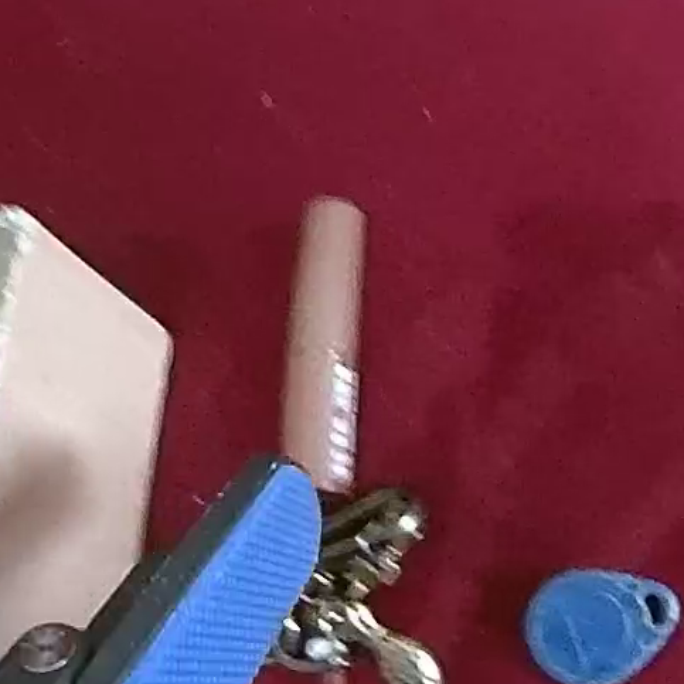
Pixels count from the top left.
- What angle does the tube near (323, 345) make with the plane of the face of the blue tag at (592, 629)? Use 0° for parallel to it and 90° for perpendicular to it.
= 2°.
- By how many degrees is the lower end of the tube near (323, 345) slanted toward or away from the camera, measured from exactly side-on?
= 18° toward.
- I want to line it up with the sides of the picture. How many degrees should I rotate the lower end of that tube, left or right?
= Turn it 4° right.
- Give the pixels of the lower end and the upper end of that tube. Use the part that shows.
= (315, 491) and (337, 199)
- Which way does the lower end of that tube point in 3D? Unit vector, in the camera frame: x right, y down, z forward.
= (-0.08, 0.95, -0.31)
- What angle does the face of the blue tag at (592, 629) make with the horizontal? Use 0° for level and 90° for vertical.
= 3°.
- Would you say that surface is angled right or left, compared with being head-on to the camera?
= Left.
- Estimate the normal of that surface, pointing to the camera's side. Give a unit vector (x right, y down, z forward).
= (-0.42, -0.34, -0.84)
